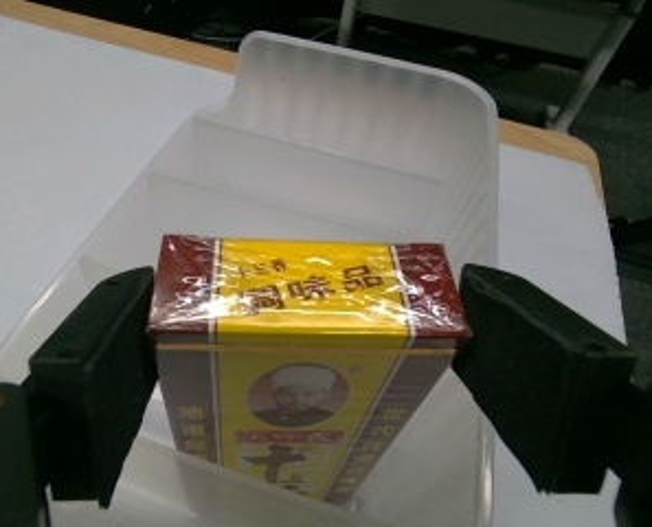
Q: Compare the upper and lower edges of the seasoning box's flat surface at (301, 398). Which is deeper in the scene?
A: Lower
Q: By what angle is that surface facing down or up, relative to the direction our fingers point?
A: 28 degrees down
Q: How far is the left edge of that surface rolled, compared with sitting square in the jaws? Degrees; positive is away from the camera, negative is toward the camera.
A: 0
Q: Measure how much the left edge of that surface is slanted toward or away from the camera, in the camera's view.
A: 5 degrees toward
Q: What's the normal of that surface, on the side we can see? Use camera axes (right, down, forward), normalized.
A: [0.09, 0.72, -0.68]
